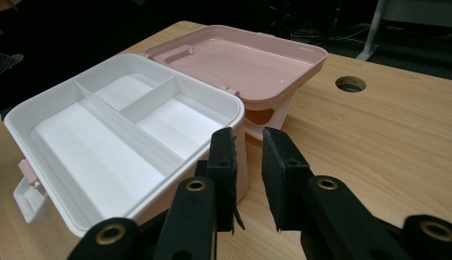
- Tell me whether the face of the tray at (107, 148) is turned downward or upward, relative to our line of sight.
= up
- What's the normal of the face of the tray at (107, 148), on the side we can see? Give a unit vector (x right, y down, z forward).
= [-0.14, -0.70, -0.71]
